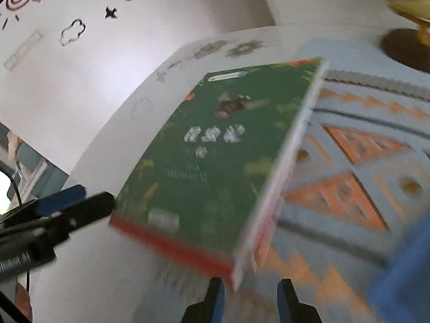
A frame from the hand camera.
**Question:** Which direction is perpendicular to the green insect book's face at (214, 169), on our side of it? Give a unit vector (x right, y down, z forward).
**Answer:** x=-0.49, y=-0.58, z=-0.65

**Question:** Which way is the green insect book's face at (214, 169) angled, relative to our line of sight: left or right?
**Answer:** left

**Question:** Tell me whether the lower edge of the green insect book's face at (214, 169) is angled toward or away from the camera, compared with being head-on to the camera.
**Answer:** toward

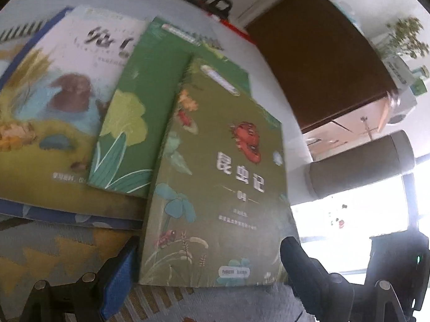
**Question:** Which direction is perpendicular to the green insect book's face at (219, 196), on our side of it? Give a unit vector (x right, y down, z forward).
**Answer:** x=0.65, y=-0.30, z=-0.70

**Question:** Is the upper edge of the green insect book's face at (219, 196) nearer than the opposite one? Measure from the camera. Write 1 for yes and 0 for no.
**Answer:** 0

